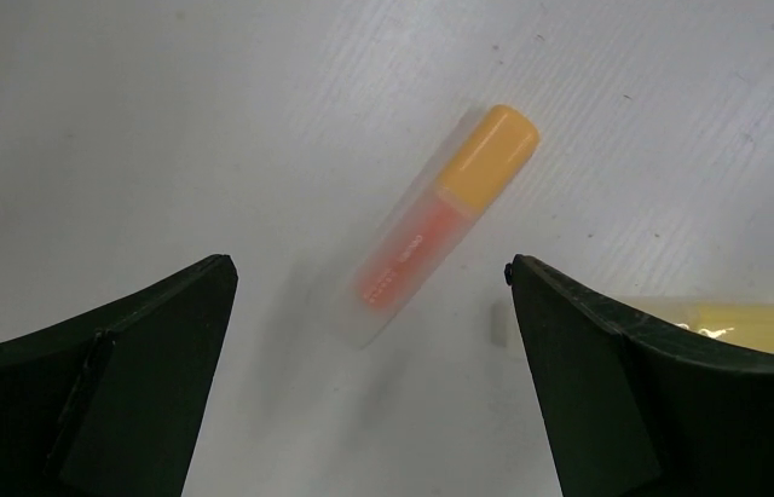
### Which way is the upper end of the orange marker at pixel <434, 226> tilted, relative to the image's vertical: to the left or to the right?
Right

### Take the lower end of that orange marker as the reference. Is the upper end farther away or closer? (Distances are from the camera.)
Closer

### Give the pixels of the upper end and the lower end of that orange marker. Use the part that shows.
<523, 116> and <346, 334>

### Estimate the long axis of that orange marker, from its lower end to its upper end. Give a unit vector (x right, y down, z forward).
(0.60, -0.75, -0.29)

